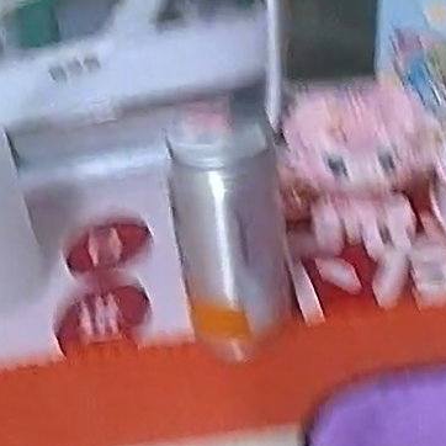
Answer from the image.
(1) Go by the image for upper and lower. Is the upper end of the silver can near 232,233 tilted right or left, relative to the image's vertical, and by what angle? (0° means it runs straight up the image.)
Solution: left by 7°
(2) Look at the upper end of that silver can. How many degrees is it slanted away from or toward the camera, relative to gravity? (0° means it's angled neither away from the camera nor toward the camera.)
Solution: away from the camera by 10°
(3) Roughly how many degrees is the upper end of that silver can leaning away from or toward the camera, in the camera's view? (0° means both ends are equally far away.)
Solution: toward the camera by 26°
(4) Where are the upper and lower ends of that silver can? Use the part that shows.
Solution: 219,114 and 248,352
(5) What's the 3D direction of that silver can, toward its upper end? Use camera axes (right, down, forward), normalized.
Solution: x=-0.13, y=-0.90, z=-0.41
